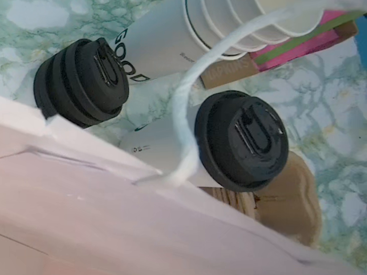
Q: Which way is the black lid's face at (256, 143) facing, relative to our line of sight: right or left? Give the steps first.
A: Normal (right, down, forward): [0.77, -0.15, -0.62]
Result: Right.
